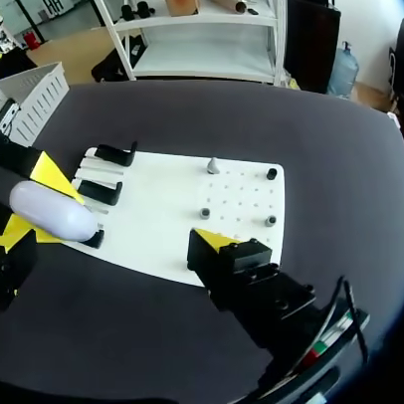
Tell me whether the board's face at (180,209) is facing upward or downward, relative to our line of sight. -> Up.
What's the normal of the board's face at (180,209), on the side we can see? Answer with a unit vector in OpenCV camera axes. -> x=0.00, y=-0.38, z=-0.93
